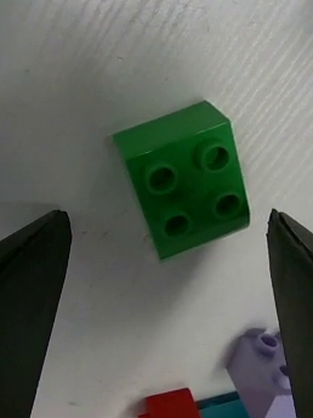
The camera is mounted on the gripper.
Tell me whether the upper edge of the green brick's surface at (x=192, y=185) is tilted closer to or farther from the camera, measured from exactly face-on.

Closer to the camera.

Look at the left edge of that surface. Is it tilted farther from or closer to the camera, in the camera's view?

Closer to the camera.

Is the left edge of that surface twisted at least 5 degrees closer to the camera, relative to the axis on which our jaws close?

Yes.

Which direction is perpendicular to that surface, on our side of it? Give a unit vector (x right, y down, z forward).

[0.25, 0.41, -0.88]

